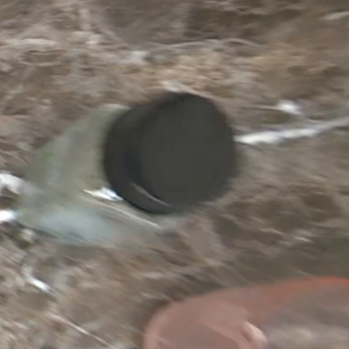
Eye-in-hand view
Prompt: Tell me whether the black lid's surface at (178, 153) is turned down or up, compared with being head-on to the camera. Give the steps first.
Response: Normal (right, down, forward): (0.48, -0.14, -0.87)
Result: Up.

